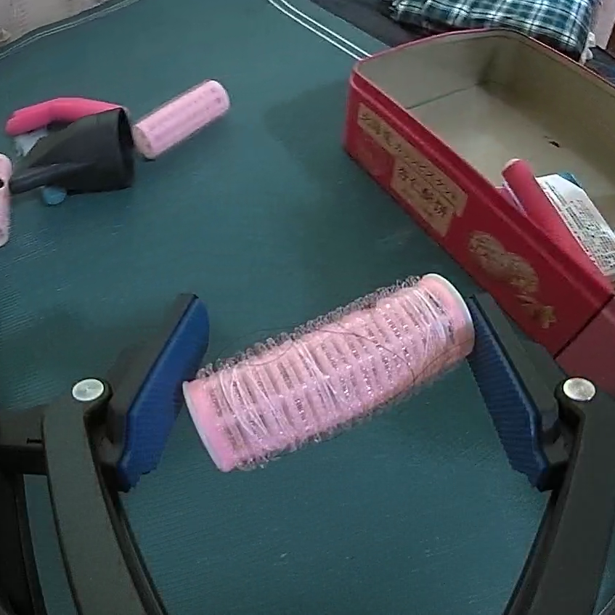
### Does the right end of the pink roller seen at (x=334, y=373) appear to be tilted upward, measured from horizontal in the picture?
yes

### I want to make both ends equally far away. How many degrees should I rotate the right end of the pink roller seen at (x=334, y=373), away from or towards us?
turn it towards us by 11°

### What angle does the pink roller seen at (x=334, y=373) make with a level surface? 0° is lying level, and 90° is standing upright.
2°

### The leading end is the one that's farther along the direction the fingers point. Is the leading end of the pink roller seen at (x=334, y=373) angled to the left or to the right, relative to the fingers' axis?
right

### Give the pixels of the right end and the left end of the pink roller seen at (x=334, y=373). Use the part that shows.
(x=462, y=298) and (x=200, y=436)

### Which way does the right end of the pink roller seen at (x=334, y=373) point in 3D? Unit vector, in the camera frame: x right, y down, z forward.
(0.88, -0.43, 0.18)

